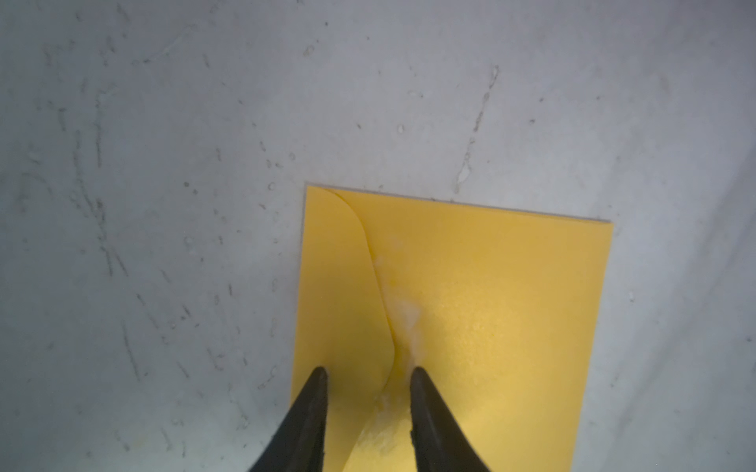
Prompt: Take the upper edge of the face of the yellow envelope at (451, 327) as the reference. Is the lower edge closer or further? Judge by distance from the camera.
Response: further

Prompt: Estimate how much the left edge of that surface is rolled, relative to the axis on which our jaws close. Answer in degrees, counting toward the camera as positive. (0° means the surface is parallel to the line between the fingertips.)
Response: 1

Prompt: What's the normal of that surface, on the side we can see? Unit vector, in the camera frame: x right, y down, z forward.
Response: x=0.05, y=0.10, z=-0.99

